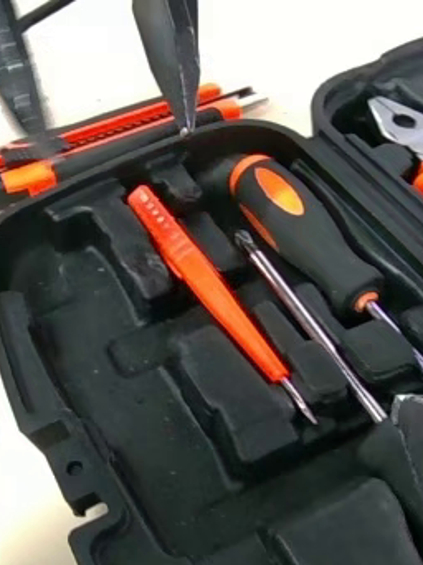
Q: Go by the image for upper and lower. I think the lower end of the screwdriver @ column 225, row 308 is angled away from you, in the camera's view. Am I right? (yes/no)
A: no
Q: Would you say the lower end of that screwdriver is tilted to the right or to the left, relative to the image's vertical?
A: right
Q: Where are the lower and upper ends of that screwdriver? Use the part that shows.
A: column 316, row 423 and column 132, row 191
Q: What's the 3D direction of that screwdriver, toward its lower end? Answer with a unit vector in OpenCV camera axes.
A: (0.51, 0.63, -0.59)
